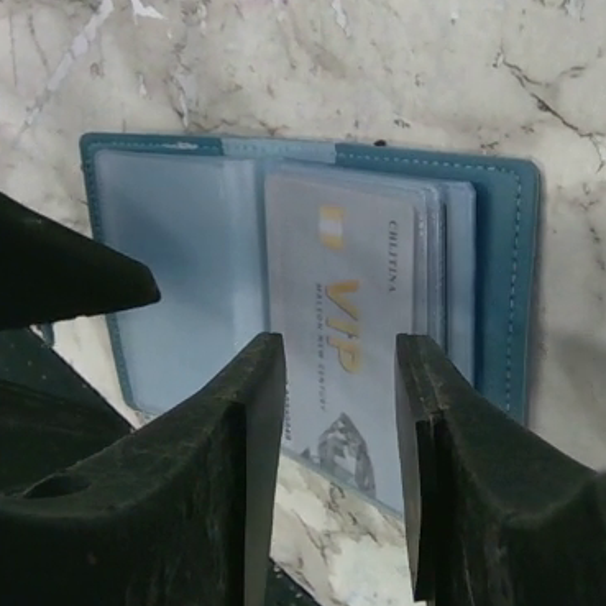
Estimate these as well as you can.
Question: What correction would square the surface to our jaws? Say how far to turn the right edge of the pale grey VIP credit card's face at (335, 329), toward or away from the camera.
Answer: turn it 42° away from the camera

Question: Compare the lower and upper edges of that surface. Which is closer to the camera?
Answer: upper

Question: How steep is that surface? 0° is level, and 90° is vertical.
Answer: 2°

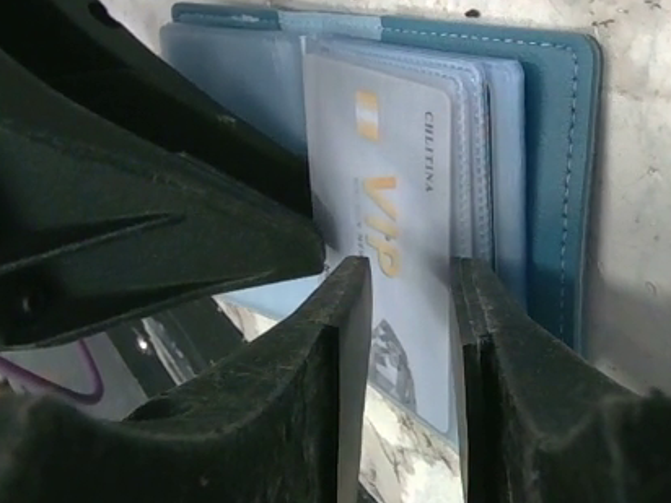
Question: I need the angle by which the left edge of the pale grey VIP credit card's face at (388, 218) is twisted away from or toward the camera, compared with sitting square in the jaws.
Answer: 48° away

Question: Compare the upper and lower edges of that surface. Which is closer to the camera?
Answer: upper

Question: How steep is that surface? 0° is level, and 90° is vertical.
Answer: 2°

